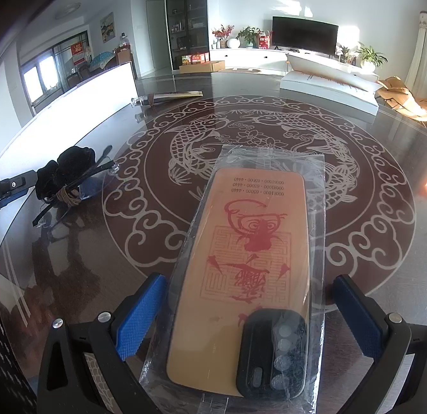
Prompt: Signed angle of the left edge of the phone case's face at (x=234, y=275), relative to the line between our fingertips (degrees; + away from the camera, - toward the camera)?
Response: 1

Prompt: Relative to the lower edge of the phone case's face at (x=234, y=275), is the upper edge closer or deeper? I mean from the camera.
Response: deeper

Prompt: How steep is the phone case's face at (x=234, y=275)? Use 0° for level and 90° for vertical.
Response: 2°

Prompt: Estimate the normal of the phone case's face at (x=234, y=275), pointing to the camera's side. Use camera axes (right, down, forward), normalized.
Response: (-0.14, -0.66, -0.74)

